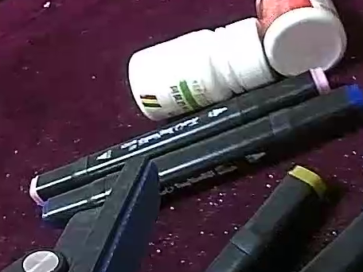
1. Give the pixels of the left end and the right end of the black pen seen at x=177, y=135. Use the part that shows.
x=28, y=190 and x=325, y=75
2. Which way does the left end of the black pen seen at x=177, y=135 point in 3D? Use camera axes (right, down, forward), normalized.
x=-0.90, y=0.35, z=0.27
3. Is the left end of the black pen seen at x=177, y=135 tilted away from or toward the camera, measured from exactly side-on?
Away from the camera
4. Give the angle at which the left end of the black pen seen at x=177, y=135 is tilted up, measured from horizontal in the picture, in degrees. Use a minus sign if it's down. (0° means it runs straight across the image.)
-21
